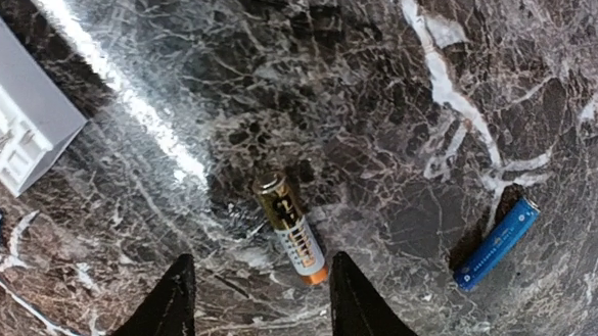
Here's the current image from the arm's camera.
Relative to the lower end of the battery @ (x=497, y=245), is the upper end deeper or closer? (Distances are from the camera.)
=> Closer
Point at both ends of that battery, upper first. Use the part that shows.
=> (x=533, y=202) and (x=459, y=285)
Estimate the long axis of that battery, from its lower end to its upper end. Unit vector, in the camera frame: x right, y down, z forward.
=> x=0.51, y=-0.76, z=-0.41
